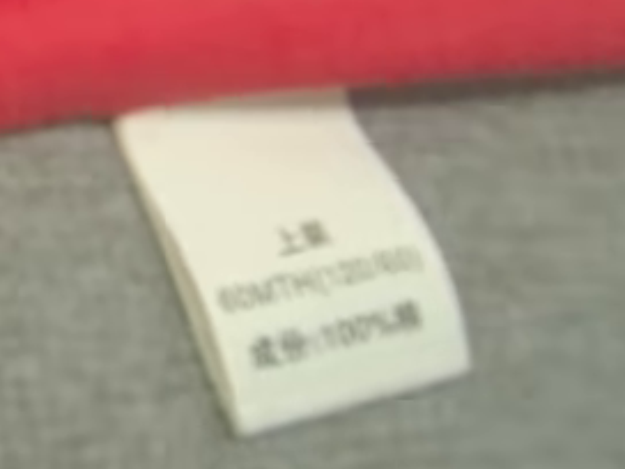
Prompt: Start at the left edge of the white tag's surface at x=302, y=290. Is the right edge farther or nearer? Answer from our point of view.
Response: farther

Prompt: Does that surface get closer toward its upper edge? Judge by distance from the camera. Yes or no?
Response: no

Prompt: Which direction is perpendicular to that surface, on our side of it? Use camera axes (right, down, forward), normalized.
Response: x=0.61, y=-0.27, z=-0.74

